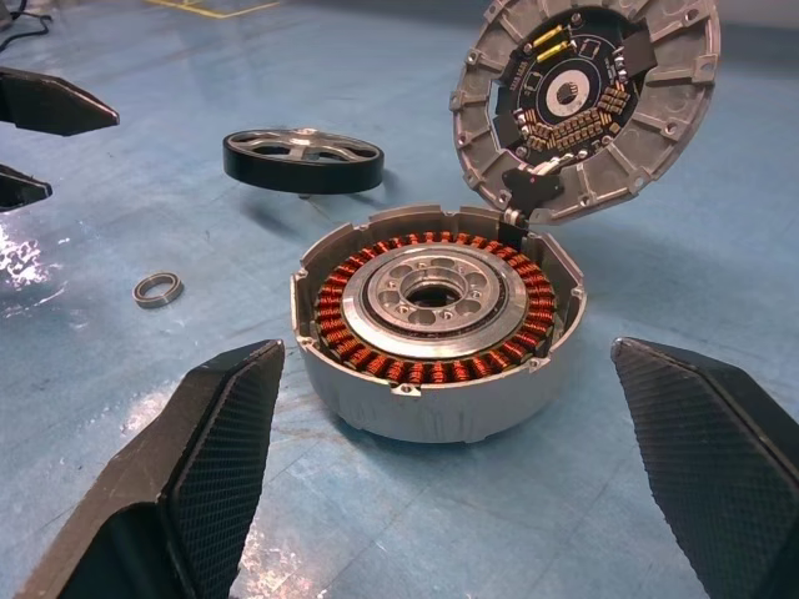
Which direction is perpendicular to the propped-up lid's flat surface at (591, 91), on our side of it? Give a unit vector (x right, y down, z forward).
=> [-0.64, 0.07, -0.77]
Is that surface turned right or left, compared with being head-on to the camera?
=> left
